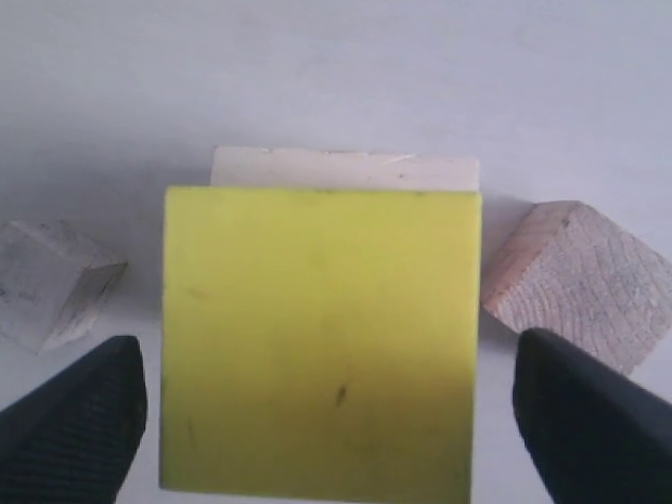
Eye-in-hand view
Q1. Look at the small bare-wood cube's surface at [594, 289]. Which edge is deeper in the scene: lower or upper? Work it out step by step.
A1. Normal (right, down, forward): x=-0.08, y=0.08, z=-0.99
Result: Lower.

